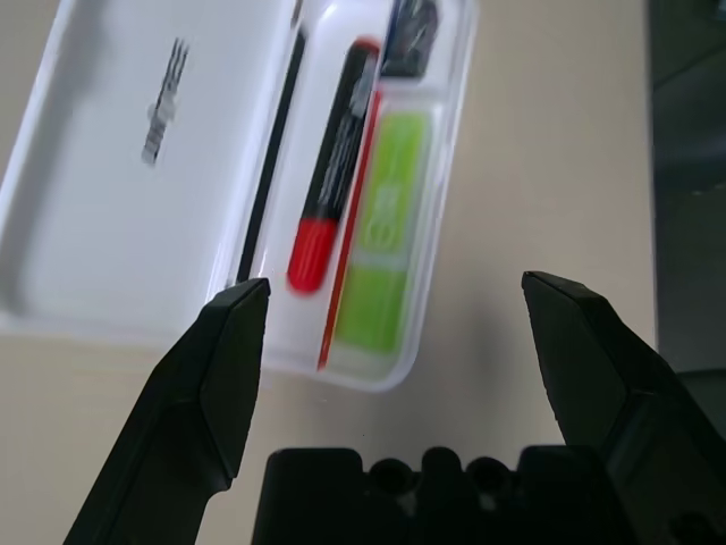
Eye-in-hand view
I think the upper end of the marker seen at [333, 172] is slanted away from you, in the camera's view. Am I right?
Yes
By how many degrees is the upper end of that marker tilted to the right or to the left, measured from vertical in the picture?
To the right by 15 degrees
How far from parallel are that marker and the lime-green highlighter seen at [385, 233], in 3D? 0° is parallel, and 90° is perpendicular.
3 degrees
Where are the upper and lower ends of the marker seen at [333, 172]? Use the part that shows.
[369, 39] and [301, 292]
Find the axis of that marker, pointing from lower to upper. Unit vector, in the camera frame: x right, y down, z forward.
x=0.24, y=-0.96, z=0.15
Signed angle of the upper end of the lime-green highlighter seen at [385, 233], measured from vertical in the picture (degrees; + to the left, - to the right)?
-11
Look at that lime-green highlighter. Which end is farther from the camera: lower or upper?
The upper end
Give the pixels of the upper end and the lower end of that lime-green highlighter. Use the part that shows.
[408, 109] and [364, 350]
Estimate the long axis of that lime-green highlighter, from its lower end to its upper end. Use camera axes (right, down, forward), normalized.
x=0.19, y=-0.97, z=0.13
